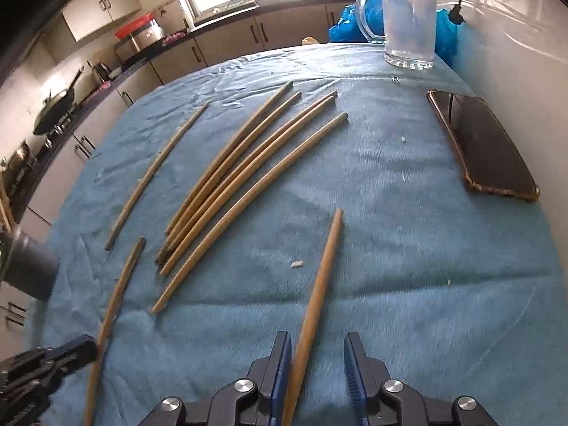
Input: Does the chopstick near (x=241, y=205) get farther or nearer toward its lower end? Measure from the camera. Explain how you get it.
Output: Ends: lower (x=152, y=313); upper (x=346, y=113)
Axis, upper to lower (right, down, forward): [-0.65, 0.69, -0.32]
Result: Nearer.
